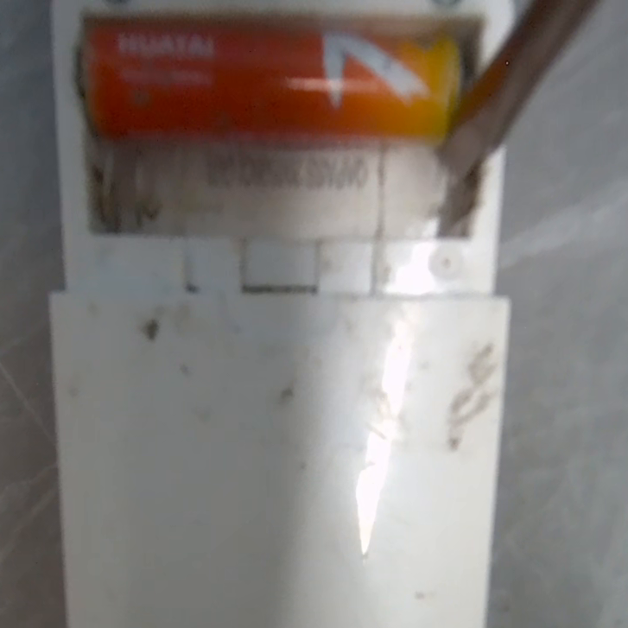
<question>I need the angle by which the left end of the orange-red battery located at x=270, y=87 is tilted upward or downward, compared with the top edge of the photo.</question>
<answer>up by 2°</answer>
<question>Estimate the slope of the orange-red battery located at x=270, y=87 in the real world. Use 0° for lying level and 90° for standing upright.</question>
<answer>21°</answer>
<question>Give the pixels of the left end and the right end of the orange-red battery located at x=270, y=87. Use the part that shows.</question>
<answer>x=80, y=80 and x=459, y=94</answer>
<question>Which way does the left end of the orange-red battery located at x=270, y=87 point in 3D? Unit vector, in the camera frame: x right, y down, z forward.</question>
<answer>[-1.00, -0.03, -0.09]</answer>
